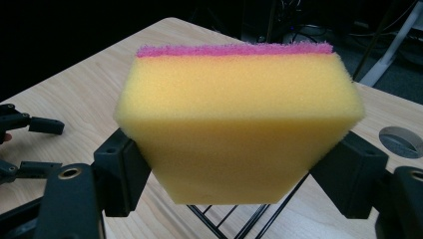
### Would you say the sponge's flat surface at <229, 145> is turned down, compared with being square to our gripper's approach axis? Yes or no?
Yes

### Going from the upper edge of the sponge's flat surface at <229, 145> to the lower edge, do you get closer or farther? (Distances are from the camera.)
Farther

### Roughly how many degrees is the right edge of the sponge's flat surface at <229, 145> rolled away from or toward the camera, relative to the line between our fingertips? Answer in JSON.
{"direction": "toward", "degrees": 2}

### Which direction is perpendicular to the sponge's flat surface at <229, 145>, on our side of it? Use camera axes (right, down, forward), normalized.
[-0.03, 0.83, -0.56]

